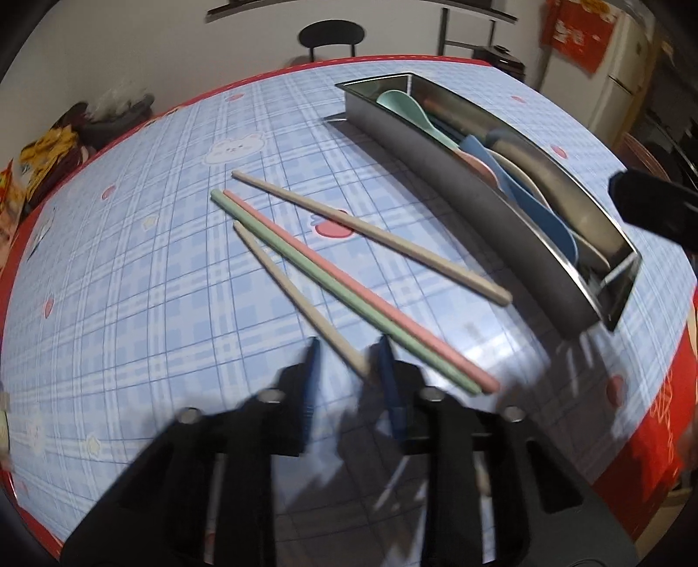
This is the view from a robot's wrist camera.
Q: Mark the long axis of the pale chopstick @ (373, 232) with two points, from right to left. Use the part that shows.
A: (510, 302) and (231, 174)
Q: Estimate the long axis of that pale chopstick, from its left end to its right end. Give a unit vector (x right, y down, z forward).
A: (0.85, 0.45, -0.28)
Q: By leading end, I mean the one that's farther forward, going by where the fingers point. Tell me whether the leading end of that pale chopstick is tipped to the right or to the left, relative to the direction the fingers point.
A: left
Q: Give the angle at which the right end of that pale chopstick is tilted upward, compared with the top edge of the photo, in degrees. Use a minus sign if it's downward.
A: -25
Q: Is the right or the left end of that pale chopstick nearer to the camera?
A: right
